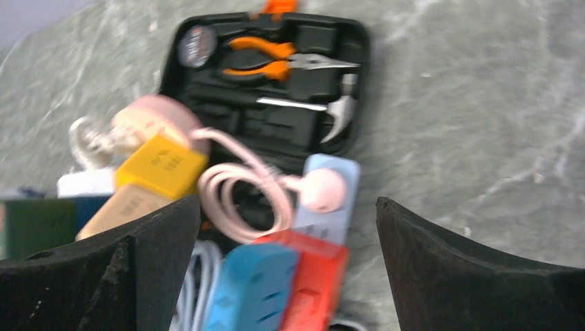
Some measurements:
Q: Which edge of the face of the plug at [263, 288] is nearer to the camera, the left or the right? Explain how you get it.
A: Normal (right, down, forward): x=0.83, y=0.21, z=-0.52
Result: Left.
